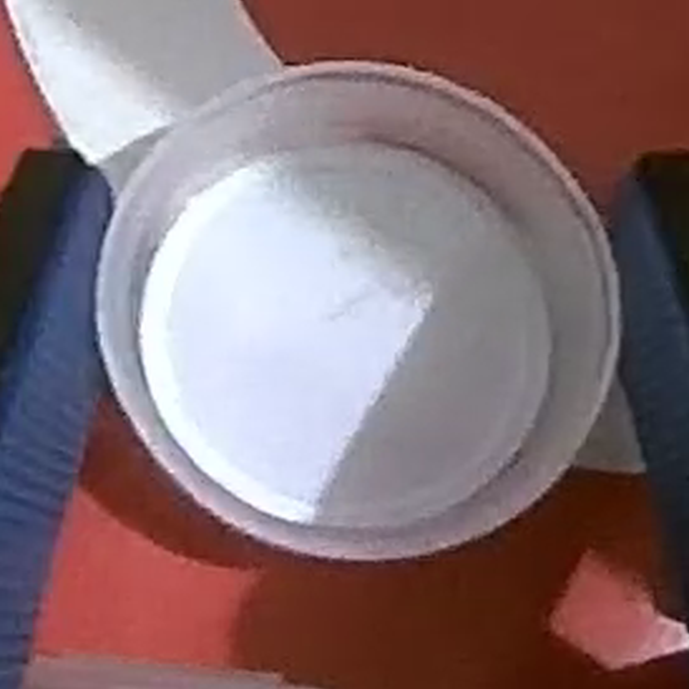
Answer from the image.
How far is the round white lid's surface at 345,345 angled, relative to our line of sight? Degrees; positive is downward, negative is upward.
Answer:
-13
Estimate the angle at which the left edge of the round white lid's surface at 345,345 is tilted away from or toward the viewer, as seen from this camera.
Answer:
3° toward
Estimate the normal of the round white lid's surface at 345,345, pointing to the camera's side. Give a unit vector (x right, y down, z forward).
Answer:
(0.05, -0.23, -0.97)
